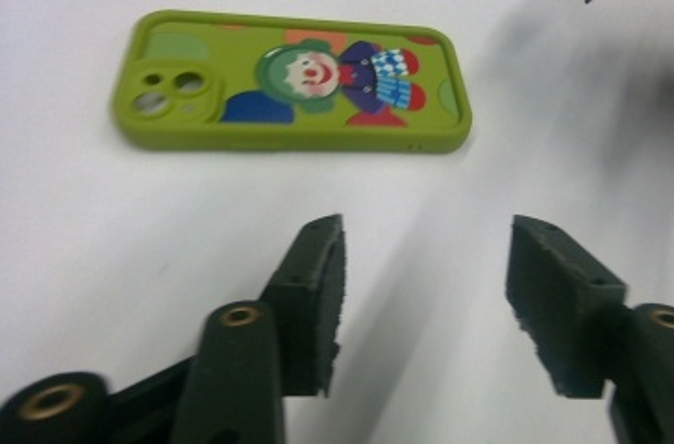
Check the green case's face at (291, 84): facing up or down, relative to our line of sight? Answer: Up
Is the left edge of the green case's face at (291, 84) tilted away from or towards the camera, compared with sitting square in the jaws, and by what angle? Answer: 9 deg towards the camera
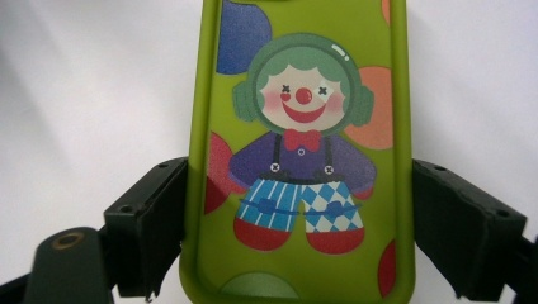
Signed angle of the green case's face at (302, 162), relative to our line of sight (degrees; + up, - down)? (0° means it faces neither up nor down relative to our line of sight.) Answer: 5
